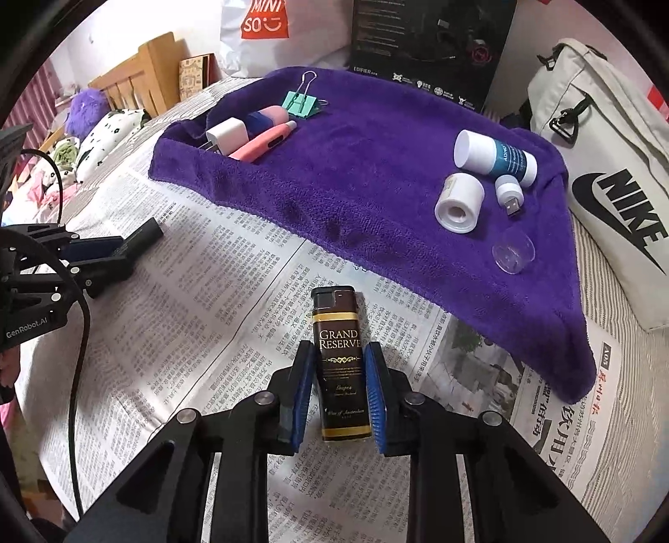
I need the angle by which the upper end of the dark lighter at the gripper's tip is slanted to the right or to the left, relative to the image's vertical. 4° left
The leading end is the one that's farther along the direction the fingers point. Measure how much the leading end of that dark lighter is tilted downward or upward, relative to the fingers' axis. 49° up
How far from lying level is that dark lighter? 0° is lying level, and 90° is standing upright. 1°
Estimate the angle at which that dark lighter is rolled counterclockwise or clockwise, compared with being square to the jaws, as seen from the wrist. 5° CCW
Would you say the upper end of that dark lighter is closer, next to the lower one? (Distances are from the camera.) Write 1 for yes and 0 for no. 0
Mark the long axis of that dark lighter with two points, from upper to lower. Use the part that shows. x=334, y=285 and x=345, y=440
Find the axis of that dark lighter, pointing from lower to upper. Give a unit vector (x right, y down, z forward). x=-0.06, y=-0.88, z=0.48
